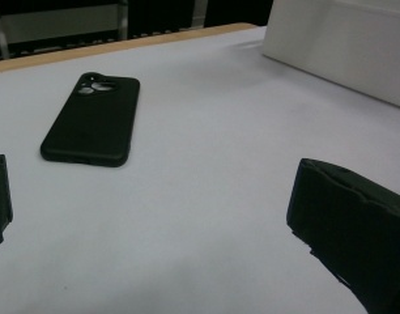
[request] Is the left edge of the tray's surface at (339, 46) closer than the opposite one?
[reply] nope
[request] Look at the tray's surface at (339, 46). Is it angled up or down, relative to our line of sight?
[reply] down
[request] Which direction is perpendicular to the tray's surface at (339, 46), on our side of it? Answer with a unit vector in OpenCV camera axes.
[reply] (-0.73, 0.36, -0.59)
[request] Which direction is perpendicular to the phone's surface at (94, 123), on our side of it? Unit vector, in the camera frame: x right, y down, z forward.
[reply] (0.20, -0.76, -0.61)
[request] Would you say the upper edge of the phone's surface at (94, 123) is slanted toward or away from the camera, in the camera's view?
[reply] away from the camera
